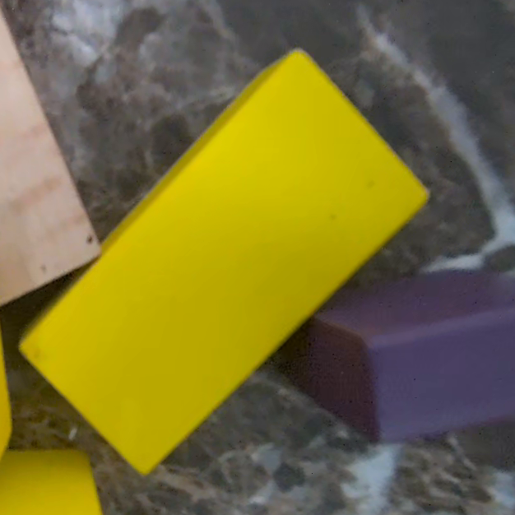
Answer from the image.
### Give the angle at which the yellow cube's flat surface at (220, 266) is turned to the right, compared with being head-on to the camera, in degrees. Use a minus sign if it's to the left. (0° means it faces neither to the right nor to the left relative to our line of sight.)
16

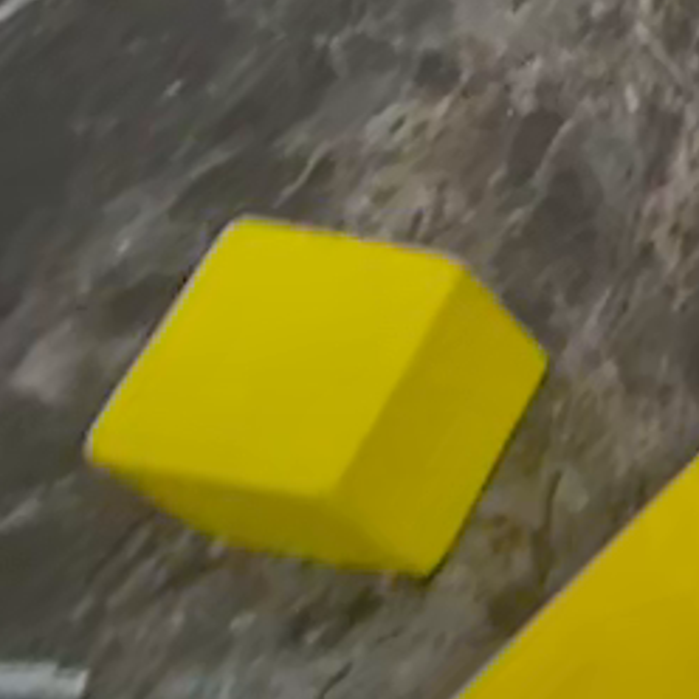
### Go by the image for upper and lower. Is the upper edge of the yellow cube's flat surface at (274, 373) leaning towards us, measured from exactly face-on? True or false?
false

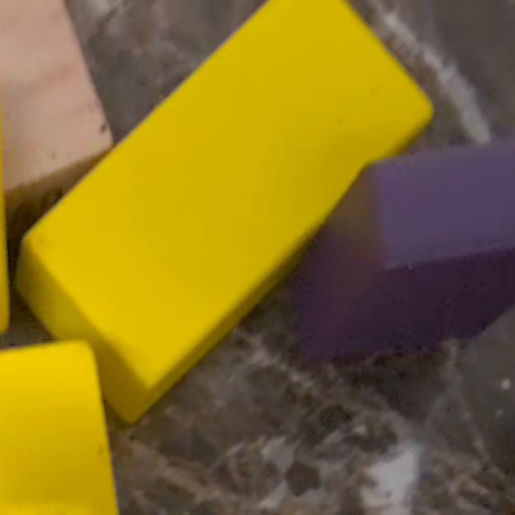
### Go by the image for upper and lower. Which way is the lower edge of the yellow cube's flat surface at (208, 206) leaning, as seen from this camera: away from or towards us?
towards

